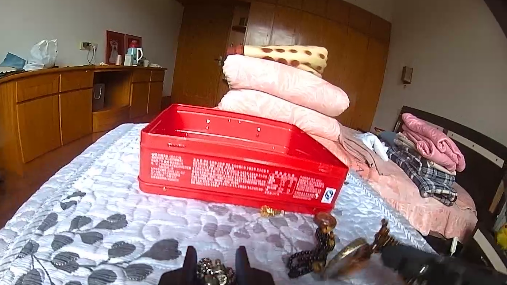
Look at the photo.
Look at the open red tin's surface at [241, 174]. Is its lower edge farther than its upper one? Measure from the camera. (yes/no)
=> yes
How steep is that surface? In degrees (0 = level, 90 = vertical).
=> 90°
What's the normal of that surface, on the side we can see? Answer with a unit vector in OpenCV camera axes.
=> (0.17, 0.29, -0.94)
